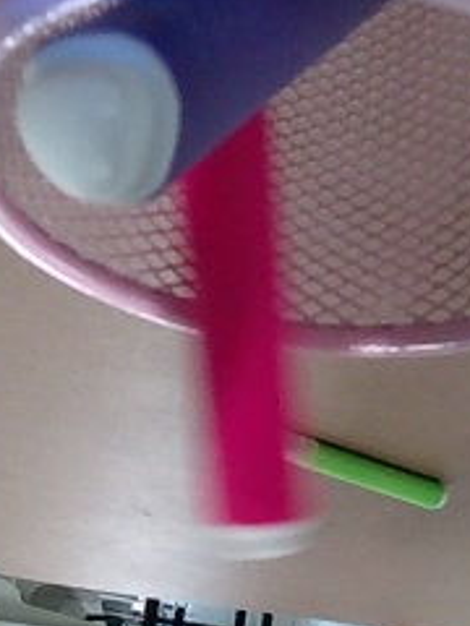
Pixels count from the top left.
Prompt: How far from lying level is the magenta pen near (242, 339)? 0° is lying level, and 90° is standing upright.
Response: 63°

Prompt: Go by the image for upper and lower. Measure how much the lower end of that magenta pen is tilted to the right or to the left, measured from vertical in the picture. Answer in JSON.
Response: {"direction": "right", "degrees": 5}

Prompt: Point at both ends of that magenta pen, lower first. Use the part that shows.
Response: (262, 555) and (222, 119)

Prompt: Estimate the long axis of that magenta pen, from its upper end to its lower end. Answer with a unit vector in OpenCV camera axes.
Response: [0.09, 1.00, -0.02]

